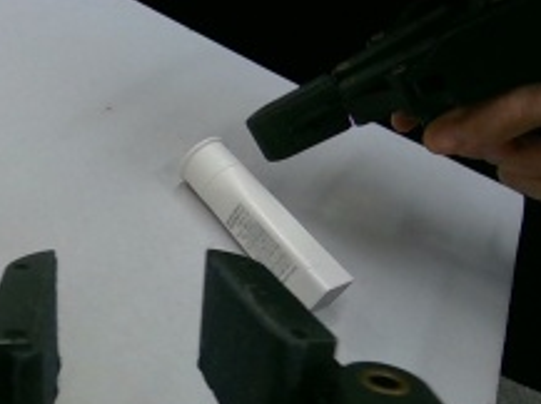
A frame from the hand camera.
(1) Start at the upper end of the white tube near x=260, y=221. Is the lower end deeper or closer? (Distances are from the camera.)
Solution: closer
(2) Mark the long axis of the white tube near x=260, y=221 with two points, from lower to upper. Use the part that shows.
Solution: x=334, y=295 and x=190, y=151
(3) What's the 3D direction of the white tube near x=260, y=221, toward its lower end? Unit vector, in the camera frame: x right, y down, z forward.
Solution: x=0.66, y=0.67, z=-0.35
